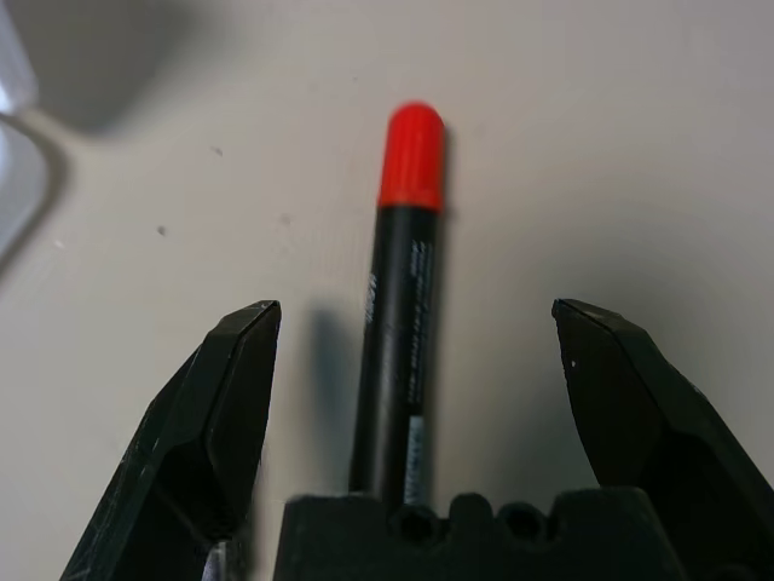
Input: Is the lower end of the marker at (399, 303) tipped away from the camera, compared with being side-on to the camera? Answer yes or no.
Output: No
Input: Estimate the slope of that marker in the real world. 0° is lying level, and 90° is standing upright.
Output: 1°
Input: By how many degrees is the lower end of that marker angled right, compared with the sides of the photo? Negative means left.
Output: -6
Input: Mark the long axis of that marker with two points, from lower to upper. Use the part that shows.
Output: (378, 506) and (419, 103)
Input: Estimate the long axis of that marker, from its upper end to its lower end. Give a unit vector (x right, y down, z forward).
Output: x=-0.11, y=0.98, z=-0.16
